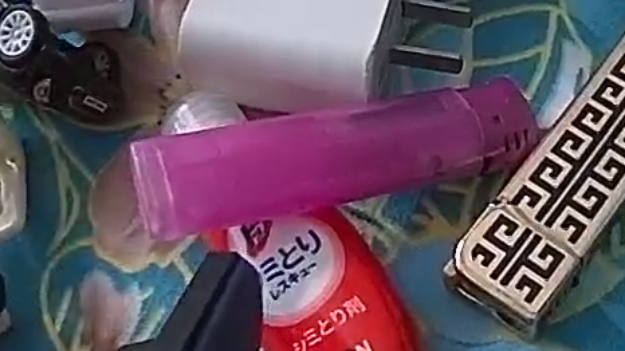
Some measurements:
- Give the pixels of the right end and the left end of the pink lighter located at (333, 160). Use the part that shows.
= (535, 113) and (133, 203)
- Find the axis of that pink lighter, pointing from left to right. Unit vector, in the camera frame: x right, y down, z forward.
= [0.93, -0.22, 0.29]
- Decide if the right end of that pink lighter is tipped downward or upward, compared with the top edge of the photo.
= upward
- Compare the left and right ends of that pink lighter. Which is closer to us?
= the left end
